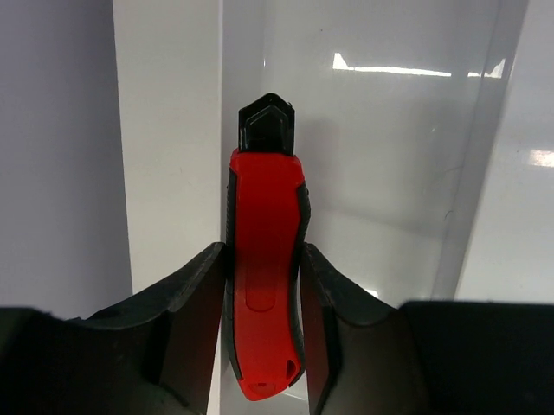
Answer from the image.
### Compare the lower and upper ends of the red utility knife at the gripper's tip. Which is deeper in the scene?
lower

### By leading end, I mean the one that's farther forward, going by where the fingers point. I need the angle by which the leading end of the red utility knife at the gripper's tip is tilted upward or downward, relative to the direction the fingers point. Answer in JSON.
{"direction": "up", "degrees": 55}

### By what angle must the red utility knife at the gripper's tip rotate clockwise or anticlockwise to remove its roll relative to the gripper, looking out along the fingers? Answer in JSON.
{"turn": "anticlockwise", "degrees": 1}

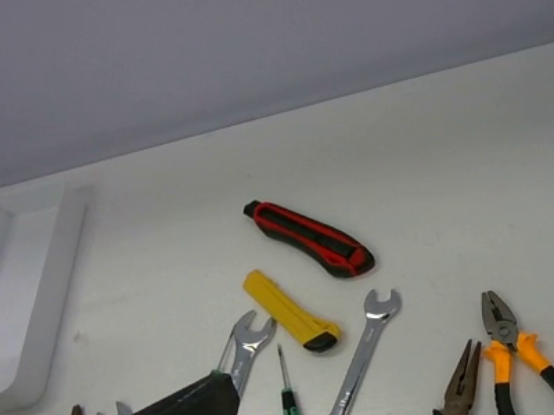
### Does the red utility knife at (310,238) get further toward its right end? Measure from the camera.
no

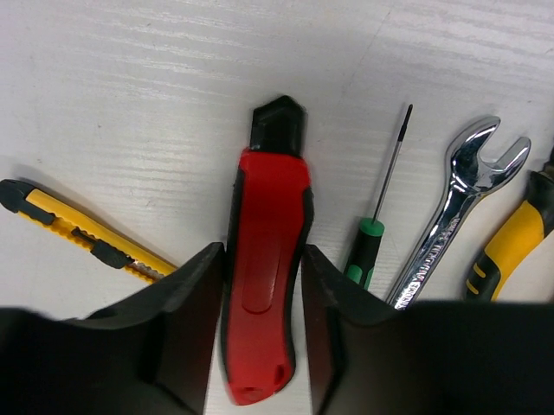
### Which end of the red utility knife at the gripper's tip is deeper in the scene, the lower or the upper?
lower

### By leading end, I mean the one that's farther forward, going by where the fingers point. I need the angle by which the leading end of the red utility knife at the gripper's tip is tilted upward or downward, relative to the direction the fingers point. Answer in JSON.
{"direction": "up", "degrees": 62}

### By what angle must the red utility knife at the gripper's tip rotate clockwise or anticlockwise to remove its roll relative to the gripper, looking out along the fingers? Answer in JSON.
{"turn": "anticlockwise", "degrees": 7}

